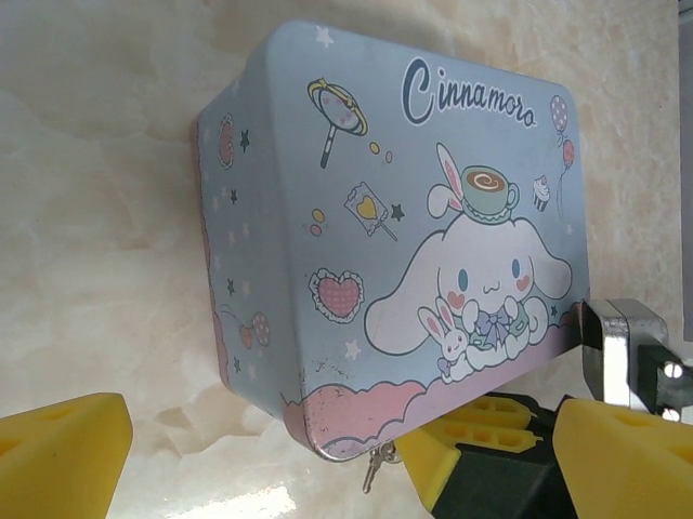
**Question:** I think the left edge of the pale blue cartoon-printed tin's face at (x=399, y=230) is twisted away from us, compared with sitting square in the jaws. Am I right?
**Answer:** No.

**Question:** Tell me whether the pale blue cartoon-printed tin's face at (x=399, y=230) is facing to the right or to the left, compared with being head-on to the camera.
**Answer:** To the right.

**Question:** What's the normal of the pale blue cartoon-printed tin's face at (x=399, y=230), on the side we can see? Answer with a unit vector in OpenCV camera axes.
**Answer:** [0.60, -0.03, -0.80]

